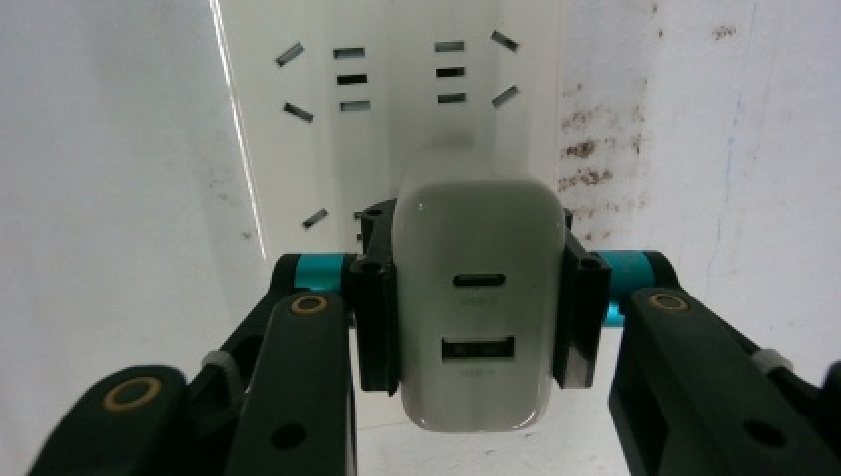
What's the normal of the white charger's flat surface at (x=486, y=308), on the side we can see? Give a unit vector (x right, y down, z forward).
x=0.04, y=0.28, z=-0.96
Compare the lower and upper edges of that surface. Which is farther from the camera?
lower
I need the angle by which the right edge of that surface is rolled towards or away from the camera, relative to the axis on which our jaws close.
2° away
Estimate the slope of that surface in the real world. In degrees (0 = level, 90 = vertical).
7°
